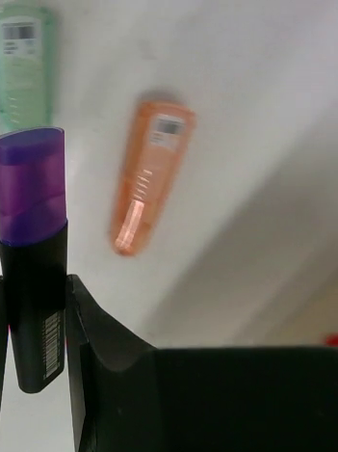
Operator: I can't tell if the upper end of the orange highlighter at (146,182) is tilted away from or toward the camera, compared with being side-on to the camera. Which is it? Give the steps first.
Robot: Ends: upper (173,104); lower (121,254)
Axis, lower to upper (right, down, forward): (0.33, -0.87, -0.37)
Result: toward
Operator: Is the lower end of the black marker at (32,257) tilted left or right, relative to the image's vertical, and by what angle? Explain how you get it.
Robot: Ends: lower (39,392); upper (26,128)
Result: 3° right
